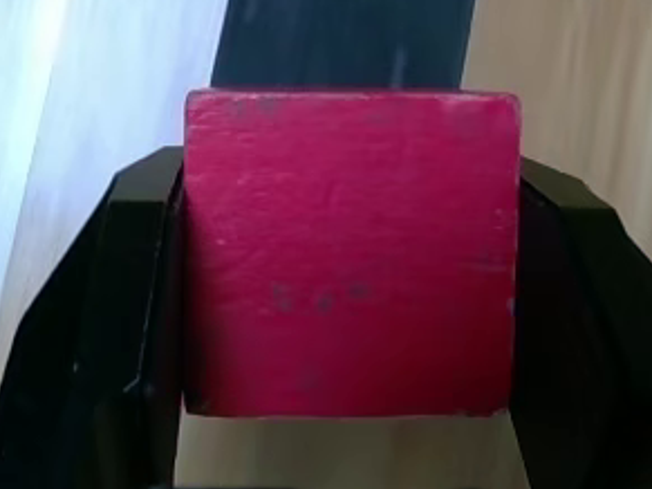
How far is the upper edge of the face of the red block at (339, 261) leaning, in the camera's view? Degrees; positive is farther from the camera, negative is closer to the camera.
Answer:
-8
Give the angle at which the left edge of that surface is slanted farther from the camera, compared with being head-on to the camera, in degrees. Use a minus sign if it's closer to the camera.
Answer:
-4
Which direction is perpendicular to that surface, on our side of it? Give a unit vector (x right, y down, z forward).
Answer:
x=0.05, y=0.12, z=-0.99
